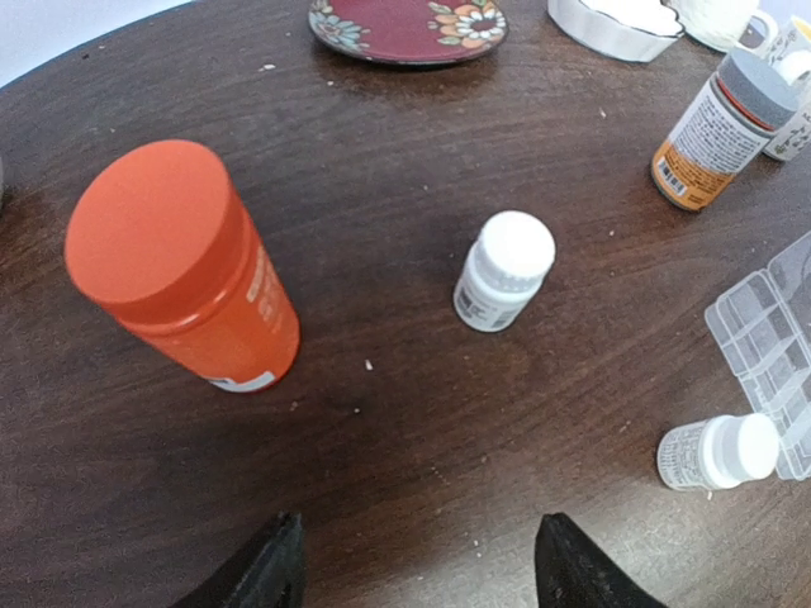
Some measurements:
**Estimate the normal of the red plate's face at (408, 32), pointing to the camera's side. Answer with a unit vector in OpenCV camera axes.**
x=0.06, y=-0.39, z=-0.92

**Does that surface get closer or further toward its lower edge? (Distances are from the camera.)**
Closer

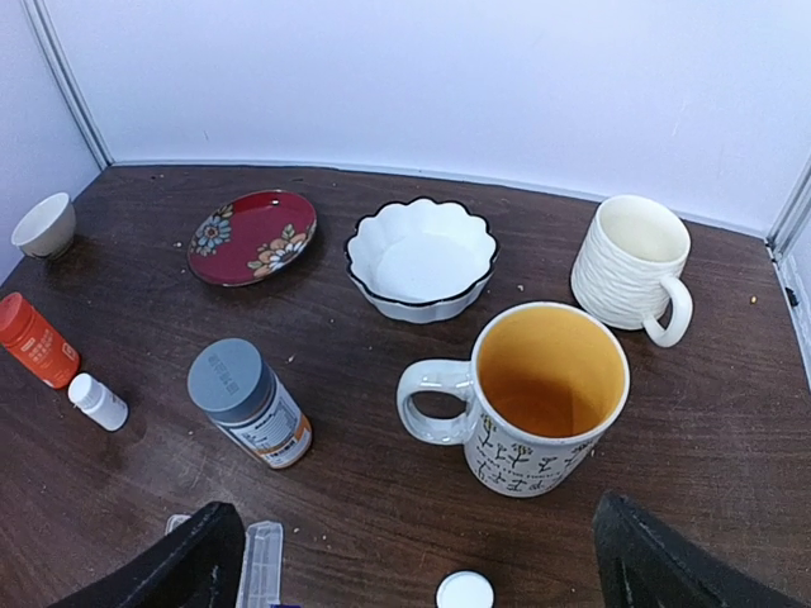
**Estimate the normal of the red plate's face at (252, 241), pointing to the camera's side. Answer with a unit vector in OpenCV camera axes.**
x=-0.08, y=-0.62, z=-0.78

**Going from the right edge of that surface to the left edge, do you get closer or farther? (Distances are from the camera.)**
Farther

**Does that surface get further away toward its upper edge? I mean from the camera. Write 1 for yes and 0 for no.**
1

